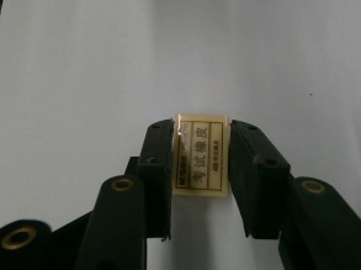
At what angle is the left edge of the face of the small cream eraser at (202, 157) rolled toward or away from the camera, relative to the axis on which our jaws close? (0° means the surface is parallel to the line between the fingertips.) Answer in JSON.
{"direction": "away", "degrees": 4}
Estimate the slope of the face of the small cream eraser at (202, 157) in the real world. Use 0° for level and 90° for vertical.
7 degrees
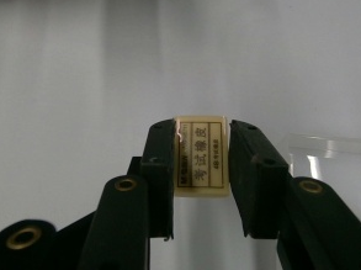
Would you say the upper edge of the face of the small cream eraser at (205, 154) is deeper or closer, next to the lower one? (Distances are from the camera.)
deeper
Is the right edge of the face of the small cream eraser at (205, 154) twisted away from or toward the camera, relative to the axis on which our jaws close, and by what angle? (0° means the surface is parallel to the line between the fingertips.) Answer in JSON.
{"direction": "toward", "degrees": 6}
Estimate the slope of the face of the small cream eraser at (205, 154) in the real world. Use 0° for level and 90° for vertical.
6 degrees
